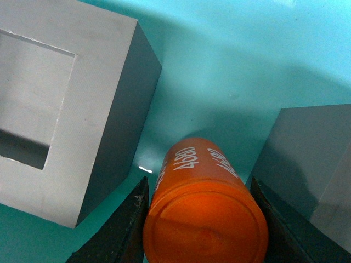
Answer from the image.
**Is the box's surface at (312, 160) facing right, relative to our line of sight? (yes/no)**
no

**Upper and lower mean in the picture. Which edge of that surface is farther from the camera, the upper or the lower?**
the upper edge

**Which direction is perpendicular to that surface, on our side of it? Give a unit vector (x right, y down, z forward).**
(-0.94, -0.34, -0.06)

